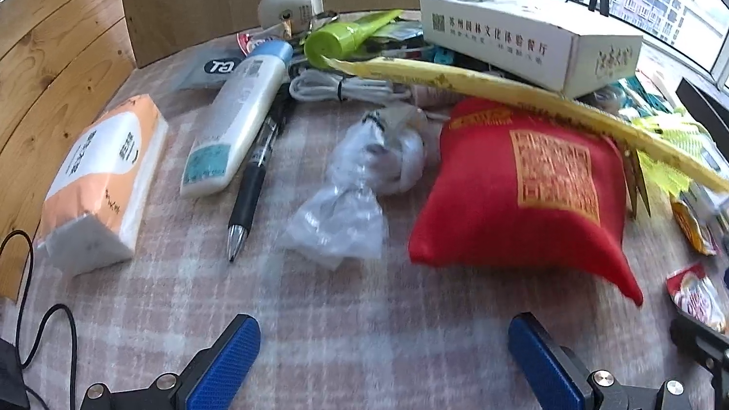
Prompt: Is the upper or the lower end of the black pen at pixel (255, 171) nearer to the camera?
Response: Lower.

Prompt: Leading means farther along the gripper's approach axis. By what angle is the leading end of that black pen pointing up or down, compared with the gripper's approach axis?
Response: 44° up.

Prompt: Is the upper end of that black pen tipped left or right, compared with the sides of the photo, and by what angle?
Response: 18° right.

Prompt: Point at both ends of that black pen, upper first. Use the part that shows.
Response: (289, 84) and (230, 262)

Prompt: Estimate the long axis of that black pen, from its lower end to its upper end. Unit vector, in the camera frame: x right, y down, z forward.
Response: (0.04, -0.82, 0.57)

